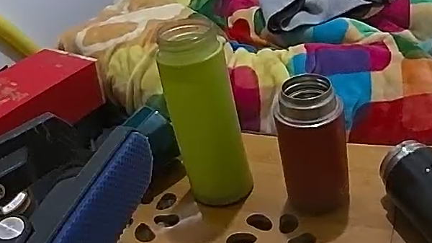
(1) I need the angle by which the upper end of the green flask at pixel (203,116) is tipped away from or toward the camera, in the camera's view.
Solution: 31 degrees toward.
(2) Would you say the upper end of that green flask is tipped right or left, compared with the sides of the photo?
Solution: Left.
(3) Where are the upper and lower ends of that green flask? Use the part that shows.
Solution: (181,24) and (230,206)
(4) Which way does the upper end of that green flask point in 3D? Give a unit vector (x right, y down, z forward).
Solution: (-0.21, -0.83, -0.51)
